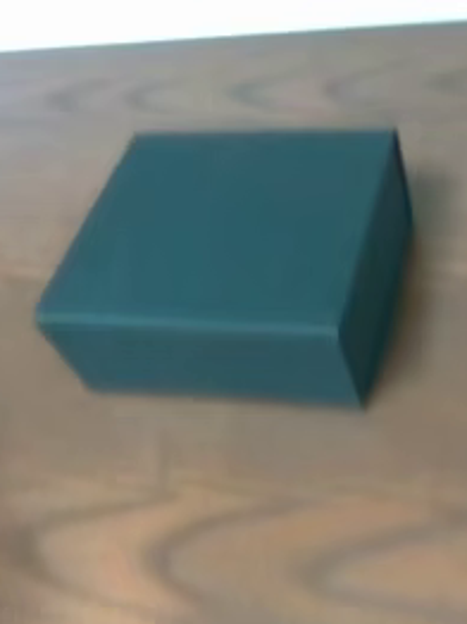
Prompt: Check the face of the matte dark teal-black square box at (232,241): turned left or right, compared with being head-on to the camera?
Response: Left.

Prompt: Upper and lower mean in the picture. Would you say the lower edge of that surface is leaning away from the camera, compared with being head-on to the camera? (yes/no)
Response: No.

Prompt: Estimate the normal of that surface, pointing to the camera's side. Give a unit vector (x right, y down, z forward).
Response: x=-0.31, y=-0.64, z=-0.70

